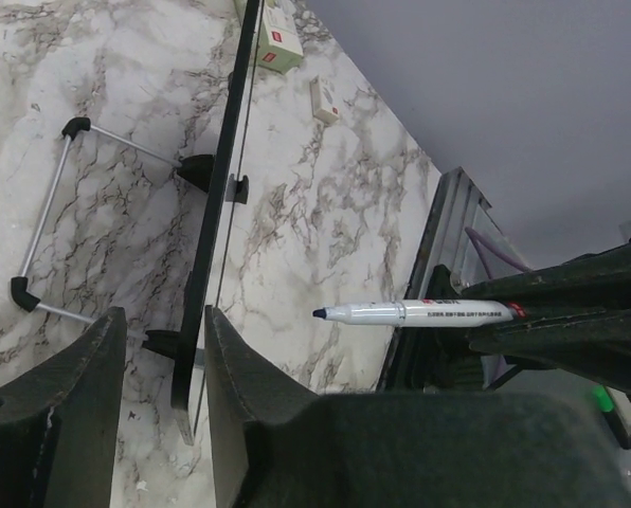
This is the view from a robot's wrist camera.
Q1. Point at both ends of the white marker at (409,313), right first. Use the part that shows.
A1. (524,312) and (312,314)

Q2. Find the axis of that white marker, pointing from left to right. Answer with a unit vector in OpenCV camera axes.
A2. x=0.93, y=0.01, z=0.38

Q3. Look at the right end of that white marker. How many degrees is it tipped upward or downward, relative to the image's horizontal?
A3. 1° up.

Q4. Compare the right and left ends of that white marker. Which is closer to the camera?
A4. Left.

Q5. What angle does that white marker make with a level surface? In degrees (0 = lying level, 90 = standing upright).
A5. 26°.

